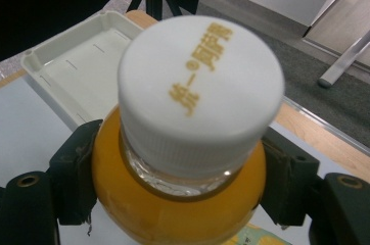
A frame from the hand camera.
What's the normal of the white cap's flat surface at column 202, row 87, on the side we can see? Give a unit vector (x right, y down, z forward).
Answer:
(0.15, -0.42, -0.90)
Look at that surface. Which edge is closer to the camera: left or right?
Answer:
Left
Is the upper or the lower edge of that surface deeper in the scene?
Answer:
Upper
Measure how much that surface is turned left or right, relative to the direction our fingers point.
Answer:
Right by 1°
